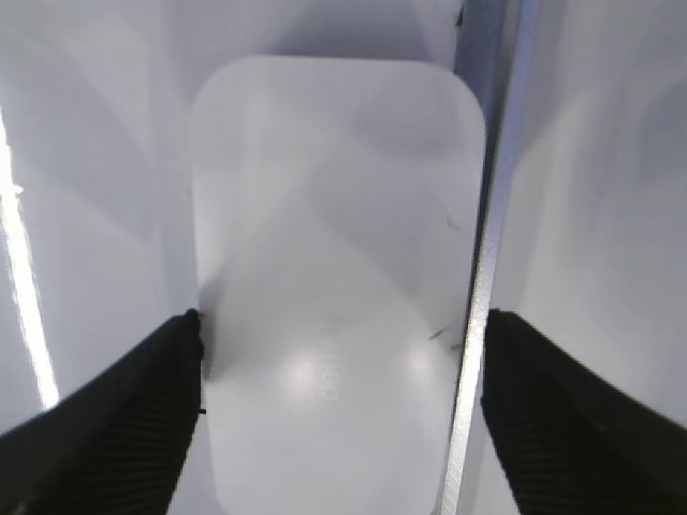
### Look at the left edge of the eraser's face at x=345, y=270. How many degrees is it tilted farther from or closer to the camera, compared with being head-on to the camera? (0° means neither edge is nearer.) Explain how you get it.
Normal (right, down, forward): [0.02, 0.39, -0.92]
Result: closer to the camera by 1°

